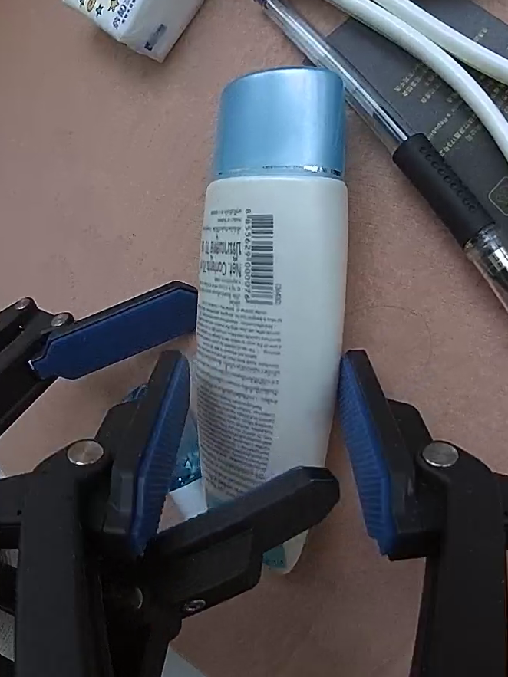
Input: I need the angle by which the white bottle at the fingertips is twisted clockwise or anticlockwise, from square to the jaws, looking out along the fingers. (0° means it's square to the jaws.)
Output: 2° clockwise
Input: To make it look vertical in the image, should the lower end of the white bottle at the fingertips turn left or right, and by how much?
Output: turn it 2° right
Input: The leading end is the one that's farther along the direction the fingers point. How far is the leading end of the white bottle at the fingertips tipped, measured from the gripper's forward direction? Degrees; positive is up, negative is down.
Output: 75
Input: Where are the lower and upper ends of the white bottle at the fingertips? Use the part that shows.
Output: (260, 514) and (278, 65)
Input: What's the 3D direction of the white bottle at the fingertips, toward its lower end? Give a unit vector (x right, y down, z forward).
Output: [-0.04, 0.98, 0.19]
